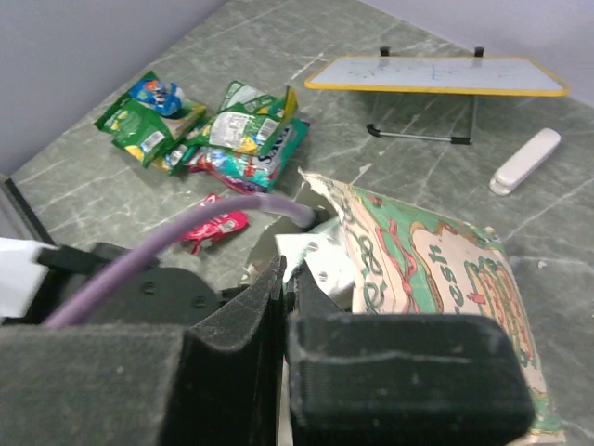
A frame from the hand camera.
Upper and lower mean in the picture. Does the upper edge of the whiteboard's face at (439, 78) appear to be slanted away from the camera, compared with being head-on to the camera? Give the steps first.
Normal (right, down, forward): (-0.05, -0.84, -0.54)
Result: yes
